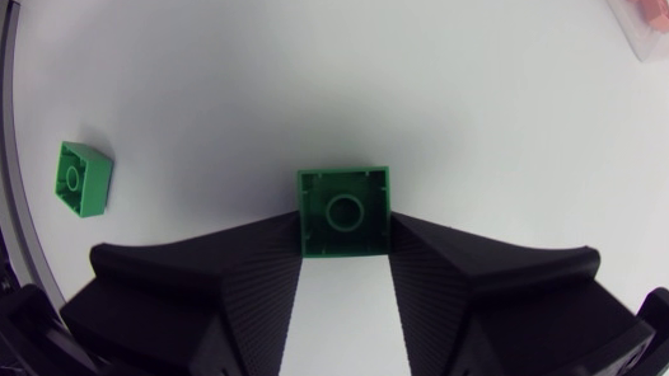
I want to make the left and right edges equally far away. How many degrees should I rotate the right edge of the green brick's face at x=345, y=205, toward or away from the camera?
0°.

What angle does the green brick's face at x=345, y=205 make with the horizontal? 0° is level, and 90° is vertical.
2°.

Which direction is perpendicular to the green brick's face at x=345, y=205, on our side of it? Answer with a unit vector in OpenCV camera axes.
[-0.03, 0.05, -1.00]

